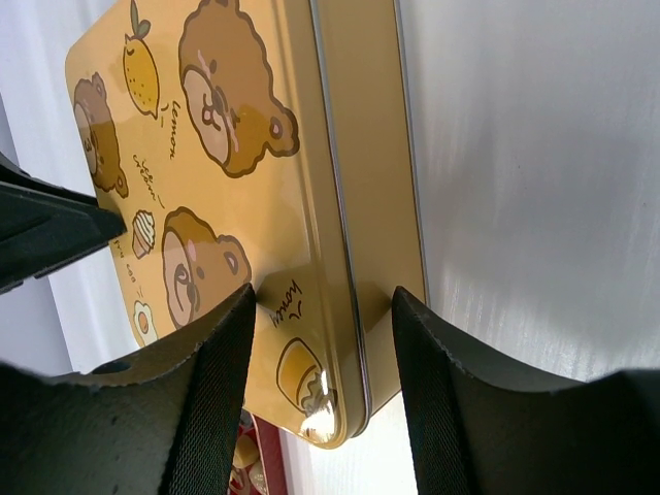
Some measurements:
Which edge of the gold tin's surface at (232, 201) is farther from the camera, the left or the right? Left.
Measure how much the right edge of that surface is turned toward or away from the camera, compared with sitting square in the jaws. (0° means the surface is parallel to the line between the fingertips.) Toward by 41 deg.
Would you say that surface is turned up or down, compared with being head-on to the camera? Down.
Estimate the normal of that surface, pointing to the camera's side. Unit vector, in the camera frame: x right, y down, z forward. [-0.66, 0.26, -0.71]
